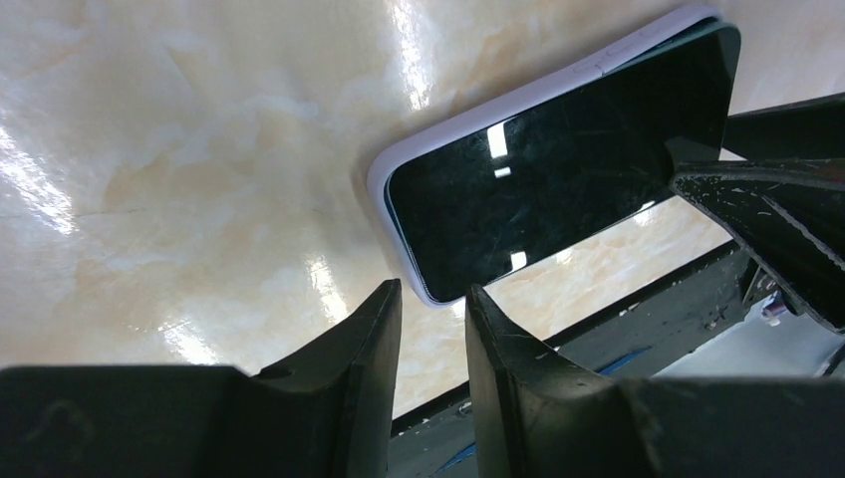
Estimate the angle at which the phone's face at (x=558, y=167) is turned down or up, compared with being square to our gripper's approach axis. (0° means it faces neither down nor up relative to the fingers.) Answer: 15 degrees up.
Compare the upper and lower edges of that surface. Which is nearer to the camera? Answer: Upper.
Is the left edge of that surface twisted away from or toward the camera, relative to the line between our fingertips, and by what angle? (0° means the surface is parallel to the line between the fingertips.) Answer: 22 degrees toward.
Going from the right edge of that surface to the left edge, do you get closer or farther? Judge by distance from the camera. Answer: Closer.
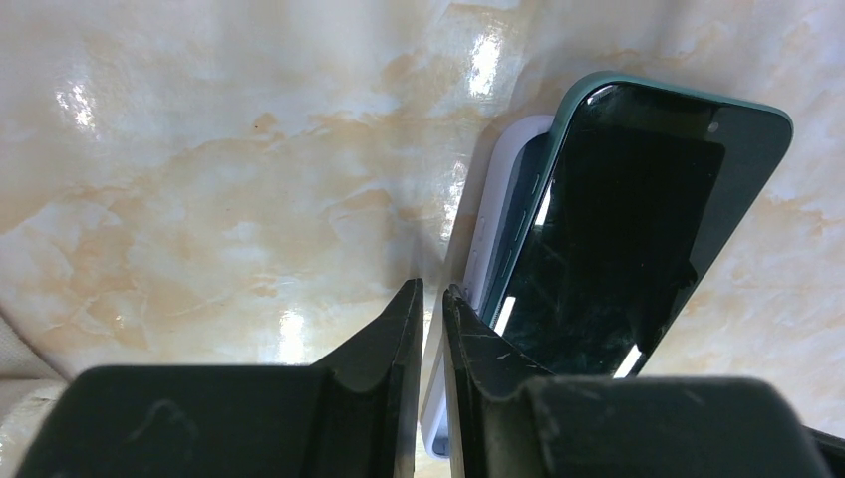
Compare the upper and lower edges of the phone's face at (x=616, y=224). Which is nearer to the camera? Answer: Upper.
